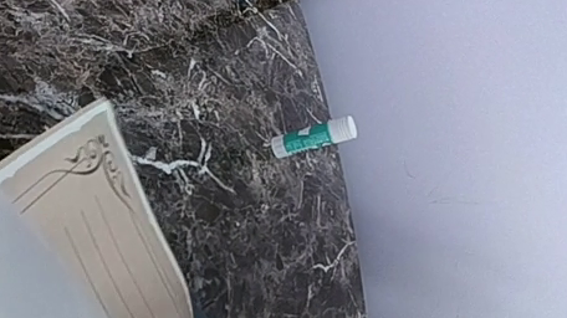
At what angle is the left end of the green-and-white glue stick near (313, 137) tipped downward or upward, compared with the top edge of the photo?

Down by 15 degrees.

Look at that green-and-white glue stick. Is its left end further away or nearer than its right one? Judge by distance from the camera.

Further away.

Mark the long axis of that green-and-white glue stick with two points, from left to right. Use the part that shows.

(271, 149) and (355, 126)

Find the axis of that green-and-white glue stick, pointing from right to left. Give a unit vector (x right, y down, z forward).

[-0.90, 0.23, 0.38]

